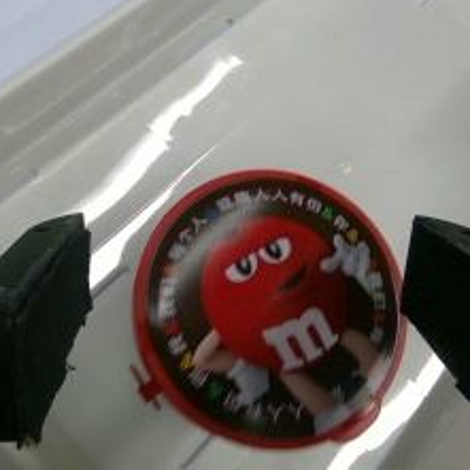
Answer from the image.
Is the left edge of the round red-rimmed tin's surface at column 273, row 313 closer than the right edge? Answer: Yes
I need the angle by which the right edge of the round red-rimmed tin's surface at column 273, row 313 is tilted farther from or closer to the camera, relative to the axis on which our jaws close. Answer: 6° farther from the camera
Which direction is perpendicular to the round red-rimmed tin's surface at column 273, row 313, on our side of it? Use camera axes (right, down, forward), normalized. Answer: x=0.17, y=-0.25, z=-0.95
